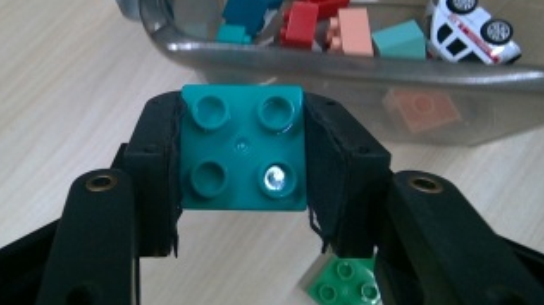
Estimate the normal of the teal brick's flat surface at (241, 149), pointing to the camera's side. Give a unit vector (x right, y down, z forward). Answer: (0.13, -0.08, -0.99)
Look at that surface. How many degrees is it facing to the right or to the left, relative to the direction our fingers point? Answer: 2 degrees left.
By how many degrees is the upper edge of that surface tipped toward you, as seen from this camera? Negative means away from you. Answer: -5
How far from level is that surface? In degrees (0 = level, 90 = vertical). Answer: 12 degrees.
